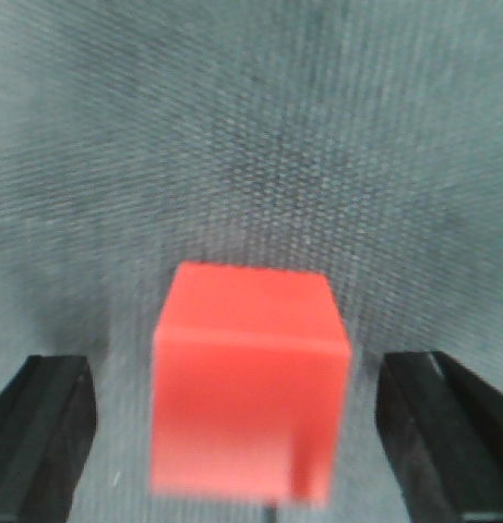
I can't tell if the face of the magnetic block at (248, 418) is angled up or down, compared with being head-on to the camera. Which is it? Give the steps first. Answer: Normal (right, down, forward): [-0.02, 0.34, -0.94]
Result: down
